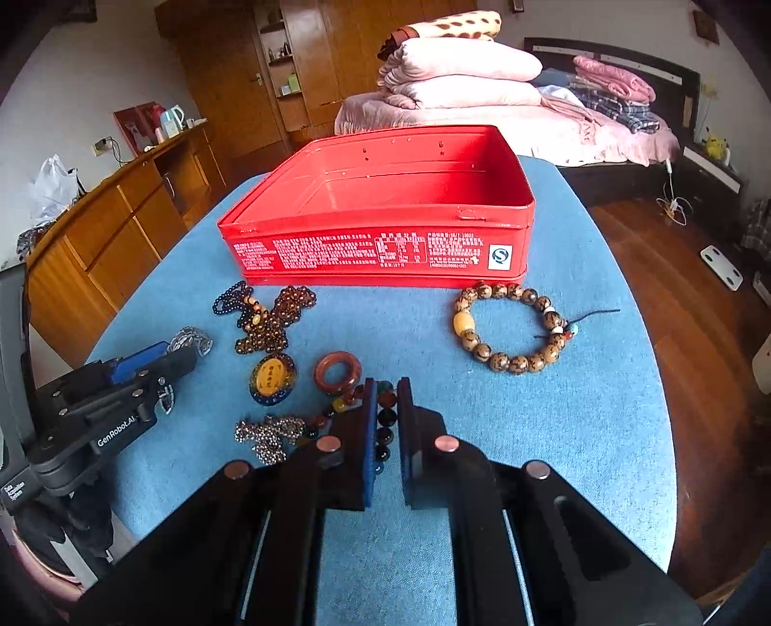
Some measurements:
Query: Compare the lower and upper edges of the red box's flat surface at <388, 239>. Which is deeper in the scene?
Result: the lower edge
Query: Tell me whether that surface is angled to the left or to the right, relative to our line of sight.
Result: to the left
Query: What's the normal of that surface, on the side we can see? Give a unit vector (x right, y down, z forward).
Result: [-0.20, 0.74, -0.64]
